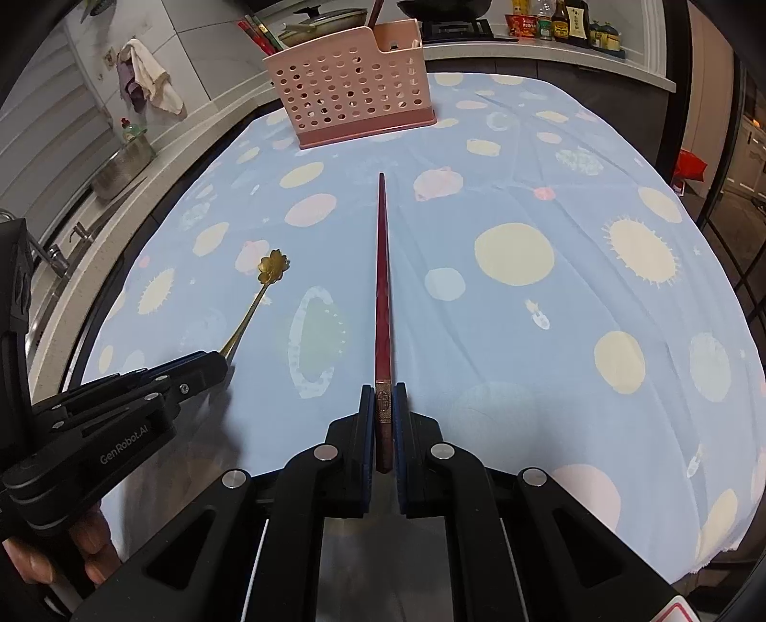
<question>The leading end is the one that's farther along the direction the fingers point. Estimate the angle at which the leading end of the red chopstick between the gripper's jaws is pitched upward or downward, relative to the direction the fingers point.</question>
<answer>Up by 38 degrees</answer>
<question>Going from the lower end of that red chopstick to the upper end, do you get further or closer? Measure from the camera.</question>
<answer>Further</answer>
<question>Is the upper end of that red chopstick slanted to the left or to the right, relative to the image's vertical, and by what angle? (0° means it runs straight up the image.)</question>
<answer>Left by 1 degree</answer>
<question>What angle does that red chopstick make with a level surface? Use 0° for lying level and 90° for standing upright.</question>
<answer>4 degrees</answer>
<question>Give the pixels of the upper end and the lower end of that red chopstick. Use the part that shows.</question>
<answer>382,172 and 385,473</answer>
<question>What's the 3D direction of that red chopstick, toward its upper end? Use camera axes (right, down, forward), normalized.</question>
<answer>(-0.01, -0.78, 0.63)</answer>
